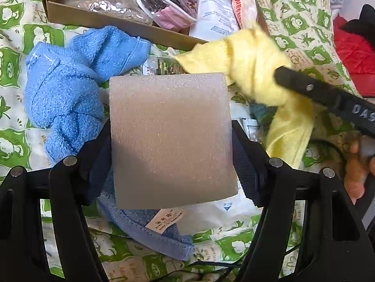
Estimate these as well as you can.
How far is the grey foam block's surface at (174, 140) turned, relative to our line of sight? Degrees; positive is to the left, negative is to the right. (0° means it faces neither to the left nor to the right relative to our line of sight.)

-8

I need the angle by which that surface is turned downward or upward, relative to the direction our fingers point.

Up by 30 degrees

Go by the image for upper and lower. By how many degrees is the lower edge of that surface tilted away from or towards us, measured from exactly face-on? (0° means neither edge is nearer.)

Away by 4 degrees

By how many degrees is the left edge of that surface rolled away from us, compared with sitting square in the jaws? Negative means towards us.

-6

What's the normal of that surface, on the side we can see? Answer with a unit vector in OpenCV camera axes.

[0.20, 0.07, -0.98]

